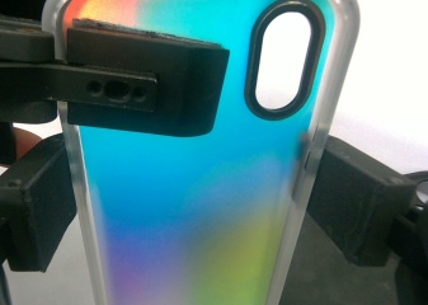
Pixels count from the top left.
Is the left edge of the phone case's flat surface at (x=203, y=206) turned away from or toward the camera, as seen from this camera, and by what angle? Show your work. Normal (right, down, forward): x=0.15, y=0.42, z=-0.90
Result: toward by 8°
